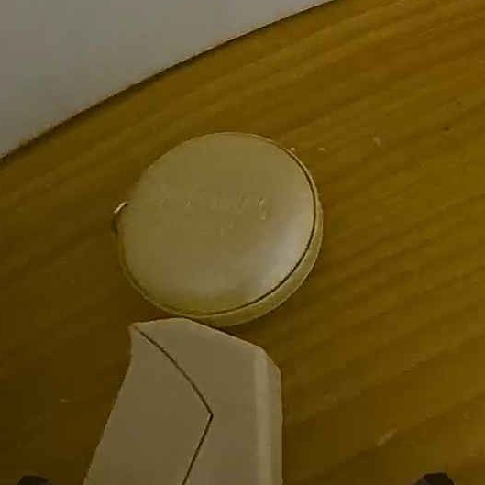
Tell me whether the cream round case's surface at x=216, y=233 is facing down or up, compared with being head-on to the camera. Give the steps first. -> Normal (right, down, forward): (-0.23, -0.38, -0.89)
Result: up
